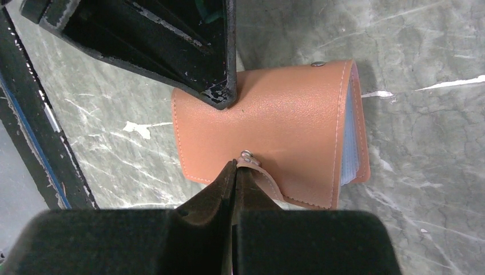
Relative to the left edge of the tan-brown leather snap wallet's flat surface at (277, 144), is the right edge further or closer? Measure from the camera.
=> Closer
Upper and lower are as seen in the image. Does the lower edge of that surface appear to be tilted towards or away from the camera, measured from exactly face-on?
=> Away
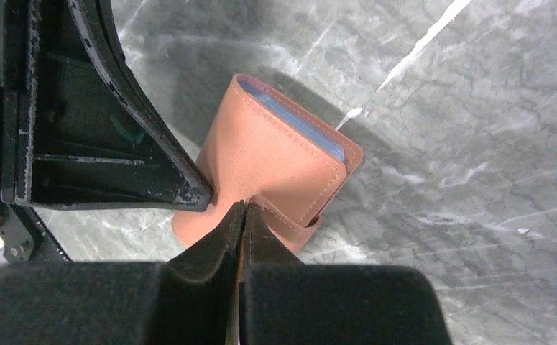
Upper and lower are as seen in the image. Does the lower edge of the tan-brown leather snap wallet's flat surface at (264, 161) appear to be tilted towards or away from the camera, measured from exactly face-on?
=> Away
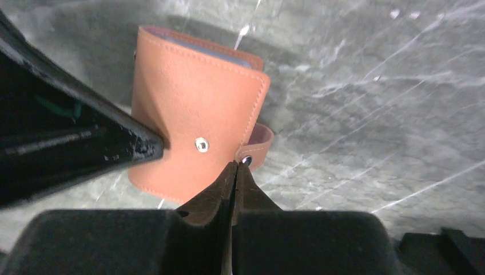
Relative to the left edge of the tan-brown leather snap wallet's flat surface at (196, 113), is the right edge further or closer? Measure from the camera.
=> Closer
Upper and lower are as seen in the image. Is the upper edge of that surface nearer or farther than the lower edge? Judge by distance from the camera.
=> Nearer
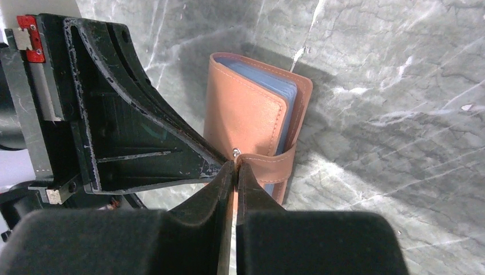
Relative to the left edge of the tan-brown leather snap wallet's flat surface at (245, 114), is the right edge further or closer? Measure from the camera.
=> Closer
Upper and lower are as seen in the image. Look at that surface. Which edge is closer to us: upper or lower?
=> The upper edge
